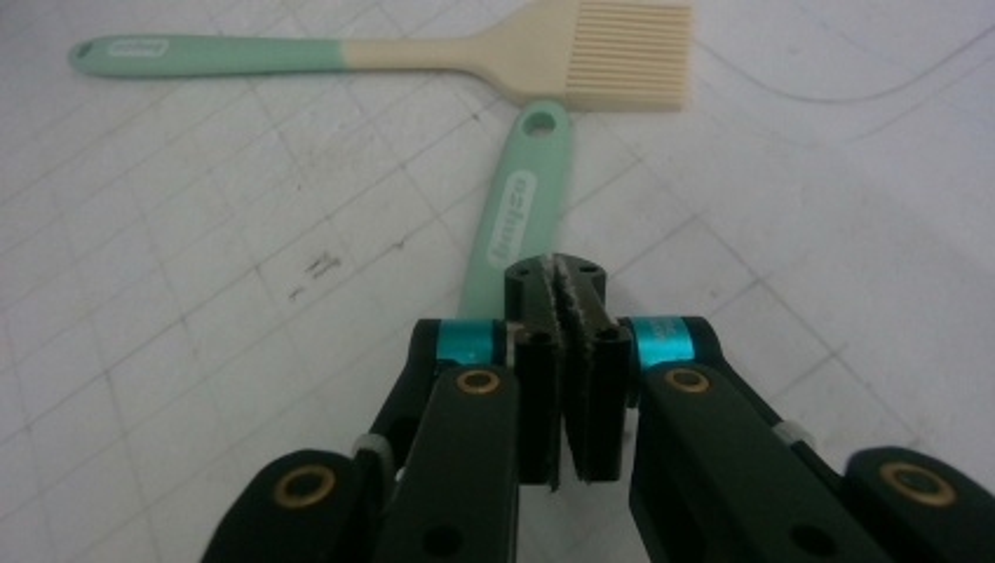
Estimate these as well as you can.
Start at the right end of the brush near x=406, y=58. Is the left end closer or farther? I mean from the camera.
Farther
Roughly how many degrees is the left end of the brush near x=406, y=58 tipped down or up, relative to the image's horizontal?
Up by 1°
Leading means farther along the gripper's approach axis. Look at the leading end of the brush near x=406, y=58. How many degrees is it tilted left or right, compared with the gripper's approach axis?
Left by 73°
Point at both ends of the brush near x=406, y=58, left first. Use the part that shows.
x=68, y=52 and x=689, y=64
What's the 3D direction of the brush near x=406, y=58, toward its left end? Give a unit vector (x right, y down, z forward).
(-0.96, -0.14, 0.26)
